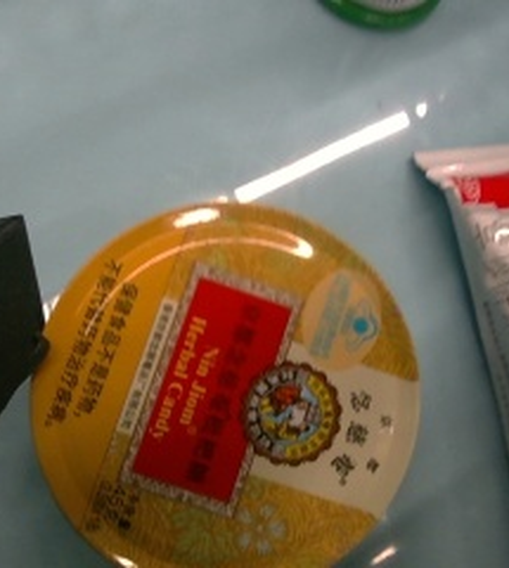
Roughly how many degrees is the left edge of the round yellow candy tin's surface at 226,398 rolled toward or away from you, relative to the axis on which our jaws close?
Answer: 5 degrees toward me.
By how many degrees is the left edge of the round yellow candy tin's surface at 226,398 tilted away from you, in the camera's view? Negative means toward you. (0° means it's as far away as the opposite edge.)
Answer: -2
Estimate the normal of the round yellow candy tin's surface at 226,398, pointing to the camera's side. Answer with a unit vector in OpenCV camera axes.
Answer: (0.09, -0.11, -0.99)
